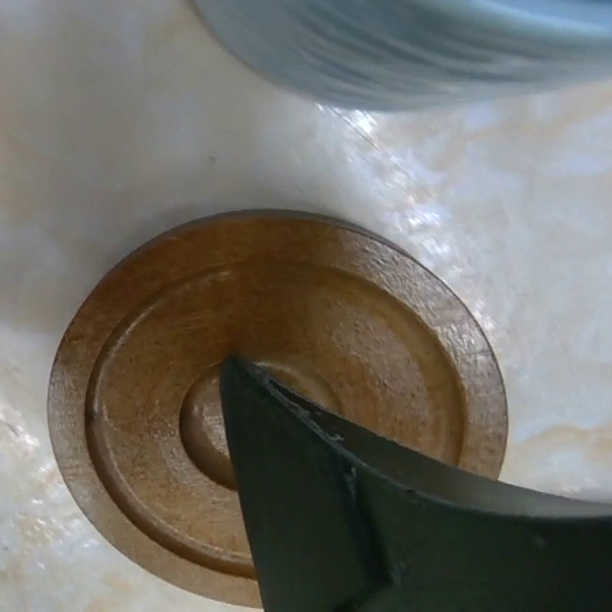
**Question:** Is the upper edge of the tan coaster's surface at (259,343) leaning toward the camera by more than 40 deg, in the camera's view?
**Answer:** No.

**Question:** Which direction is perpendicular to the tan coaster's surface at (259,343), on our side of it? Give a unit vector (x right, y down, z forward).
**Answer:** [0.12, 0.35, -0.93]

